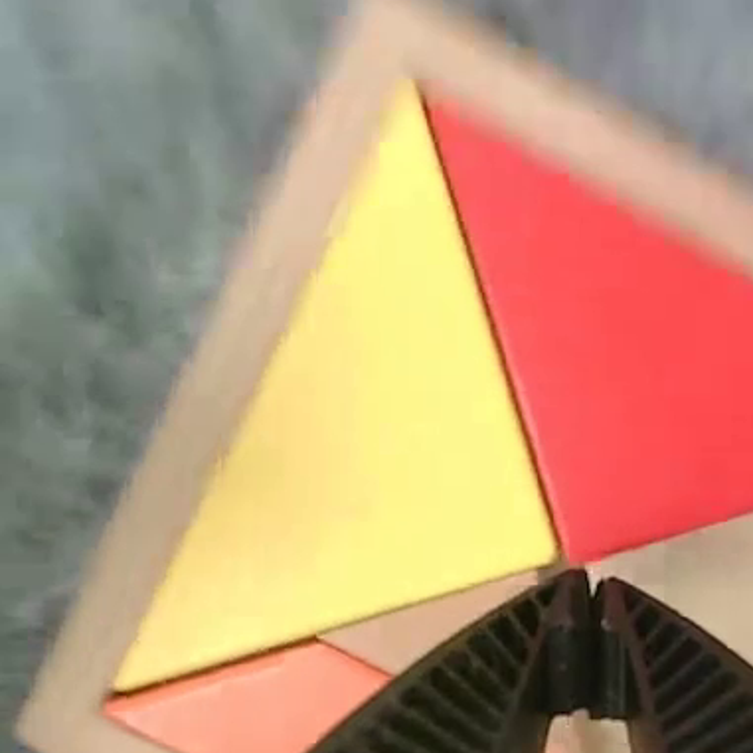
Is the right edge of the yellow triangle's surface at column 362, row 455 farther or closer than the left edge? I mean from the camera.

closer

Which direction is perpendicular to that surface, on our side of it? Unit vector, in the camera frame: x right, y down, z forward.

[-0.30, 0.00, -0.95]

